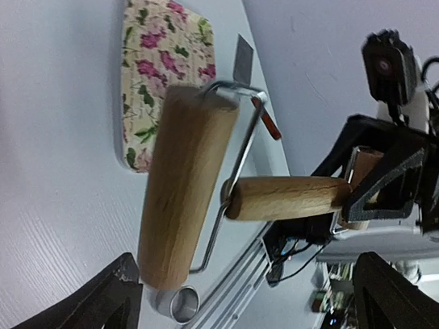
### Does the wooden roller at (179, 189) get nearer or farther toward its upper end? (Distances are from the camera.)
nearer

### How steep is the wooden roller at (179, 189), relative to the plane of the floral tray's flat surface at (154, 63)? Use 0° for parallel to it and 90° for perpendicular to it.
32°

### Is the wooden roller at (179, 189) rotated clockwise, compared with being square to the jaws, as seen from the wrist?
yes

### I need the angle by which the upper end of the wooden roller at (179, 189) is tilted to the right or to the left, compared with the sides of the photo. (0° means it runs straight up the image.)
right by 14°

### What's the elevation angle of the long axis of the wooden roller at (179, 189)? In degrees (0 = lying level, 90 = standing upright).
32°

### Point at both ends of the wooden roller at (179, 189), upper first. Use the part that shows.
(205, 90) and (158, 288)

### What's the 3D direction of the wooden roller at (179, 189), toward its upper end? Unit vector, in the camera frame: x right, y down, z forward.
x=0.27, y=-0.88, z=-0.39

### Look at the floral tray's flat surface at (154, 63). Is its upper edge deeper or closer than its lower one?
deeper

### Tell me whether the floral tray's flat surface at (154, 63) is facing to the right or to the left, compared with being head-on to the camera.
right

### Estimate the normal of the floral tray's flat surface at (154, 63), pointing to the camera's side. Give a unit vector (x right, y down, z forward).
x=0.79, y=-0.08, z=-0.61

